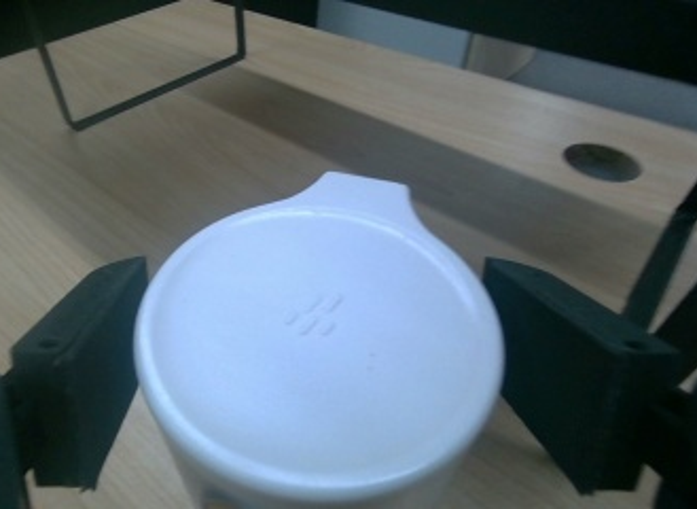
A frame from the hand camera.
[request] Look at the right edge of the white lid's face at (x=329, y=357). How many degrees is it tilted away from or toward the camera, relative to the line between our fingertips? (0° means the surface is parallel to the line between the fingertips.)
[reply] 2 degrees toward the camera.
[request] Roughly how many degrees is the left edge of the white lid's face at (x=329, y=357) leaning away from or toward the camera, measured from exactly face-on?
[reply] 5 degrees toward the camera.
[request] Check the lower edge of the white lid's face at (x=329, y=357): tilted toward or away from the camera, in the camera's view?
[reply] Toward the camera.
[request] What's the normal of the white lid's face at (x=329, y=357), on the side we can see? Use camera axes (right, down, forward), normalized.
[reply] x=0.10, y=-0.68, z=-0.73
